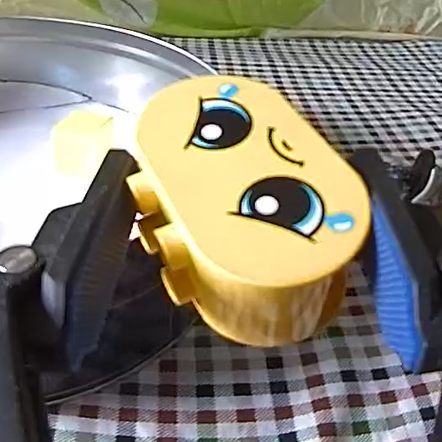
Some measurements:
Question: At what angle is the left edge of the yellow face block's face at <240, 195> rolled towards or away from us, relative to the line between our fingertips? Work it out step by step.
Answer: Normal (right, down, forward): (-0.02, -0.56, -0.83)
Line between the fingertips: (1.00, 0.01, -0.02)
Result: 0 deg.

